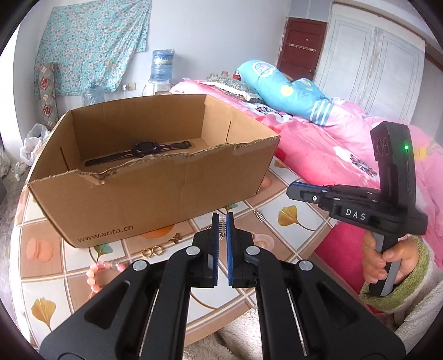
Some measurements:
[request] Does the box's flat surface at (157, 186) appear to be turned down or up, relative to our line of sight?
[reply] down
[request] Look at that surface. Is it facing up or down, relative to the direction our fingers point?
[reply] down
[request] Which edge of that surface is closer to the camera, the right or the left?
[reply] the left edge
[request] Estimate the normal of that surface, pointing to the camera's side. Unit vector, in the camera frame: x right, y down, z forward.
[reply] [0.52, 0.64, -0.57]
